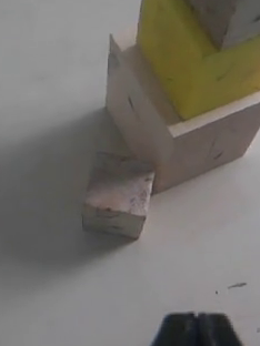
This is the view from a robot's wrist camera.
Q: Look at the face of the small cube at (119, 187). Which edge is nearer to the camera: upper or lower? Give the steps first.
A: Normal (right, down, forward): (0.10, -0.47, -0.88)
Result: The lower edge
